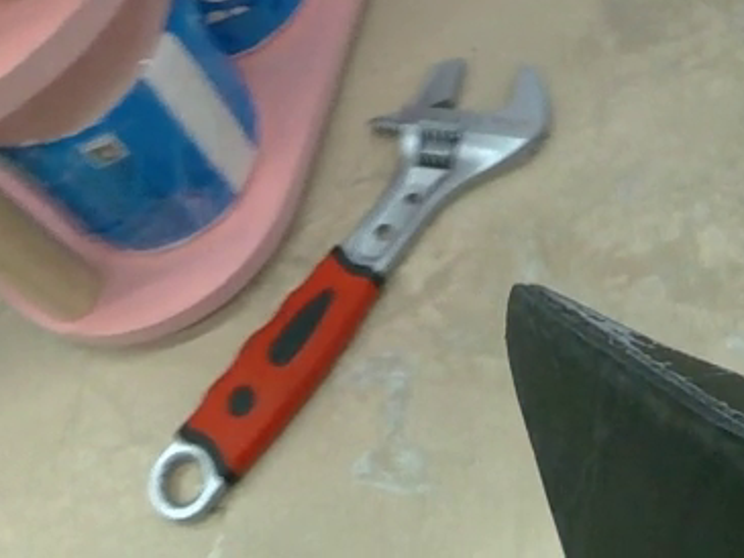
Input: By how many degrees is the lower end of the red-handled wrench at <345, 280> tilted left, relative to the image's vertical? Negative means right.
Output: 37
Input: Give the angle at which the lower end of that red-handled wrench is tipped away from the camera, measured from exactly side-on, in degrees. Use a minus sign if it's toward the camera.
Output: -11
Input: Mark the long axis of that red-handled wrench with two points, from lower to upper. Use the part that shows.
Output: <164, 516> and <514, 58>
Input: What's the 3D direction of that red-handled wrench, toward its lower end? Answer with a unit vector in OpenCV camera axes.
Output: (-0.60, 0.78, -0.19)
